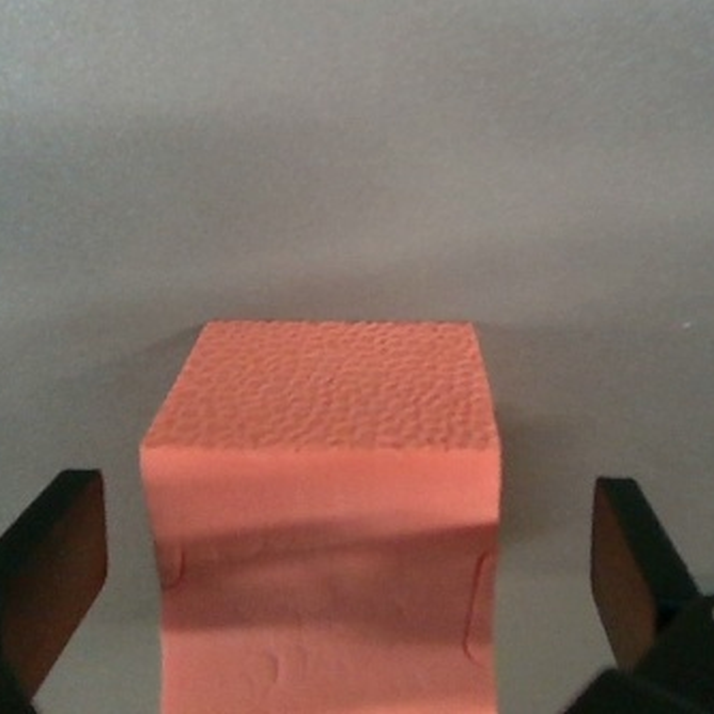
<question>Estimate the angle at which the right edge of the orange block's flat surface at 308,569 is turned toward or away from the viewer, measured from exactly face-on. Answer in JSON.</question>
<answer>{"direction": "toward", "degrees": 4}</answer>
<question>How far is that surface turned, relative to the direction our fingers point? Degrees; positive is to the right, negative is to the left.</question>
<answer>2</answer>
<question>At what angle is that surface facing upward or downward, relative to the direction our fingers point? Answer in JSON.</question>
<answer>{"direction": "down", "degrees": 6}</answer>
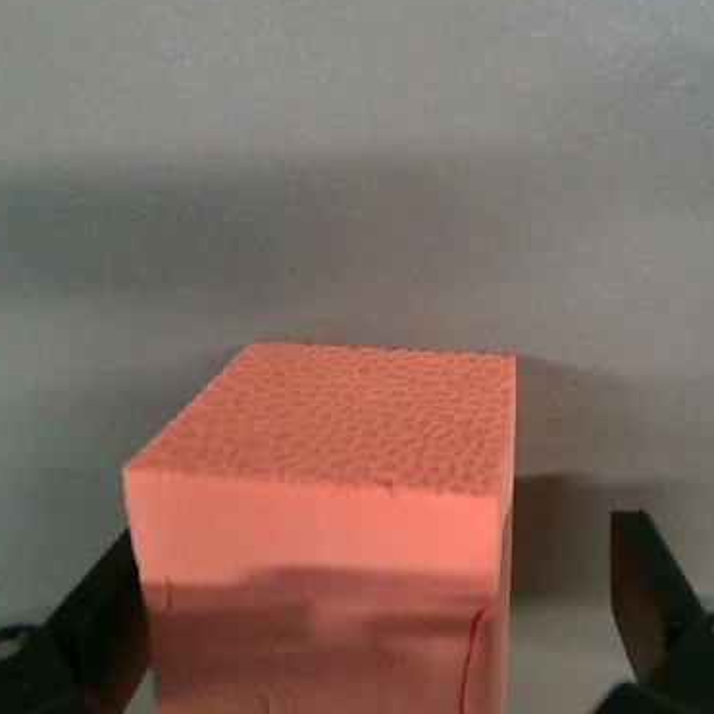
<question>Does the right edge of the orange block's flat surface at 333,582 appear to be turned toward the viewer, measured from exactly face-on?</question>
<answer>Yes.</answer>
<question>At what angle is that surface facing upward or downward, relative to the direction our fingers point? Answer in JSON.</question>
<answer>{"direction": "down", "degrees": 7}</answer>
